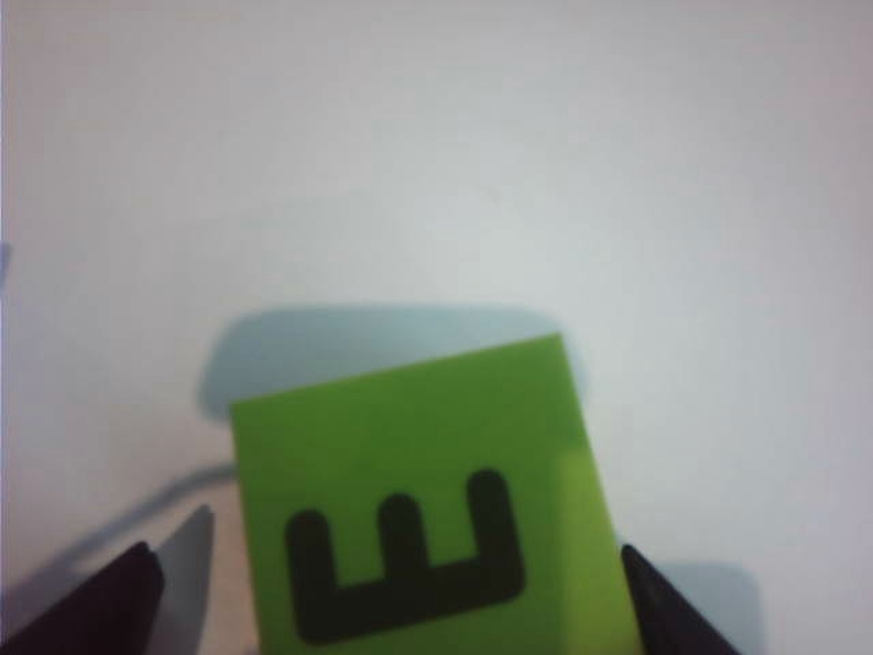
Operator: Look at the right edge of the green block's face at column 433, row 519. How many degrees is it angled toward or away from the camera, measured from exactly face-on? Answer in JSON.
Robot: {"direction": "away", "degrees": 2}
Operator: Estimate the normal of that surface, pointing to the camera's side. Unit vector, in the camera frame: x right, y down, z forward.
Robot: [0.04, -0.25, -0.97]
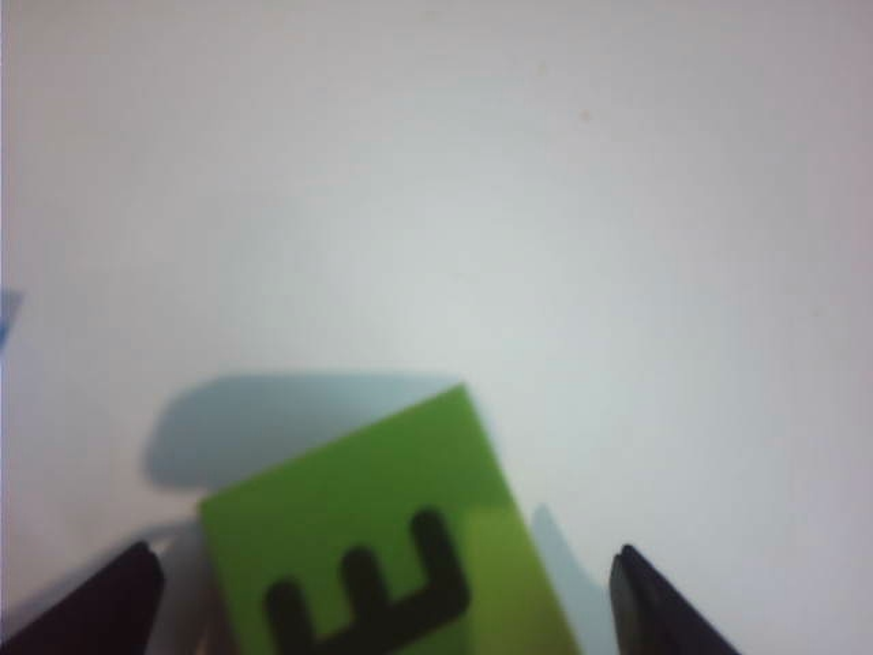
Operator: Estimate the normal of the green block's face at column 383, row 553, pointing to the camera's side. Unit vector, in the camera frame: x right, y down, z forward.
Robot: [0.16, -0.34, -0.93]
